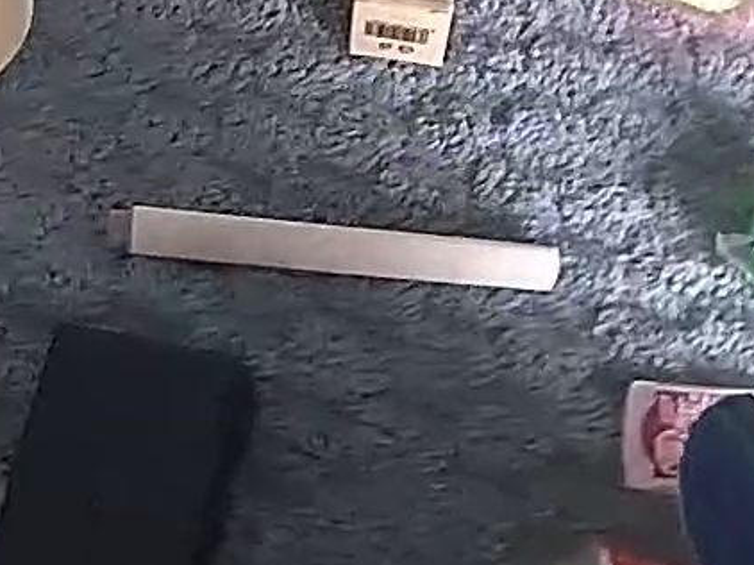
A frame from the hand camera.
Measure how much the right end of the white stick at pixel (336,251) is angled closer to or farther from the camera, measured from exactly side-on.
farther from the camera by 4°
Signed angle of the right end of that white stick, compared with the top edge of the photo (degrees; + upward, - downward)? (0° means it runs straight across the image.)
-5
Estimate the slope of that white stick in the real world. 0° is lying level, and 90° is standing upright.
0°
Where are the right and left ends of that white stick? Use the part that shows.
(561,271) and (112,228)
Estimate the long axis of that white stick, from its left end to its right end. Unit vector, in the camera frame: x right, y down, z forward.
x=0.99, y=0.09, z=0.11
